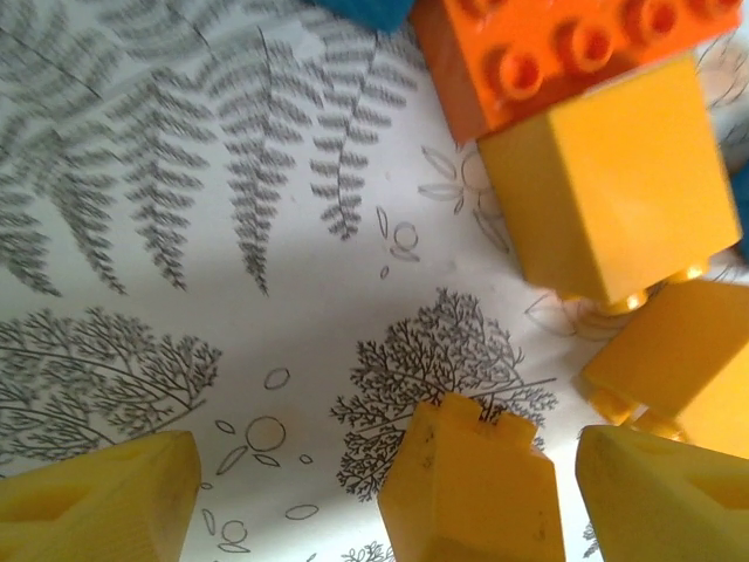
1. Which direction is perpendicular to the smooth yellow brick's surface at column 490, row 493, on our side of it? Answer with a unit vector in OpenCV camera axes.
(0.28, -0.71, -0.65)
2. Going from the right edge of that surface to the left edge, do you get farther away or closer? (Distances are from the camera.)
Closer
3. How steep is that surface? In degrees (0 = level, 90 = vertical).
53°
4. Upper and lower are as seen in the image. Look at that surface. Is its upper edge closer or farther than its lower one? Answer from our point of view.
Farther
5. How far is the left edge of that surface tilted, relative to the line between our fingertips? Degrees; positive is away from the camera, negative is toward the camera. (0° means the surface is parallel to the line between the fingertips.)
-18
